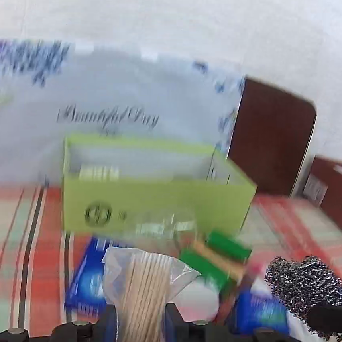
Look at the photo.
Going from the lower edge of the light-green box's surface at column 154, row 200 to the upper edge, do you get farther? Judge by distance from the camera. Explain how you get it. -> Normal (right, down, forward): (0.27, 0.45, -0.85)
Result: No.
